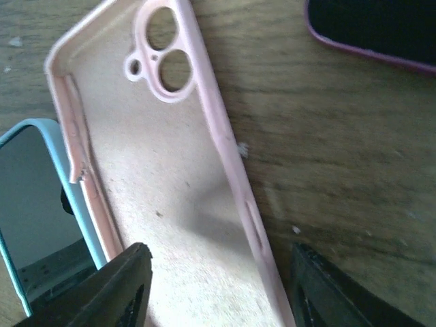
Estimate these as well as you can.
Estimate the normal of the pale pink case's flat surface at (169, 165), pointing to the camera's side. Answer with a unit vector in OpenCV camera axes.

[-0.40, 0.14, -0.91]

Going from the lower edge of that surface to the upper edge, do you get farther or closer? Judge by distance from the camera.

closer

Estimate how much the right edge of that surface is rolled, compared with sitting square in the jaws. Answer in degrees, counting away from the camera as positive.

-23

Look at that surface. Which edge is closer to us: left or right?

the right edge

